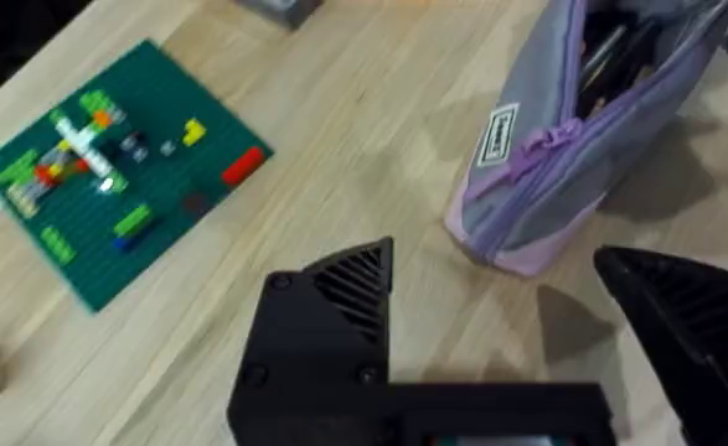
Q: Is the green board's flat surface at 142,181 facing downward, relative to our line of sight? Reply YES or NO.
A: NO
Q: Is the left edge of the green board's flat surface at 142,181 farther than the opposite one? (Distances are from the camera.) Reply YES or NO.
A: YES
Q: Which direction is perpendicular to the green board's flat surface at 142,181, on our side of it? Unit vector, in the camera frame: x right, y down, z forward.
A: [-0.10, -0.37, -0.92]
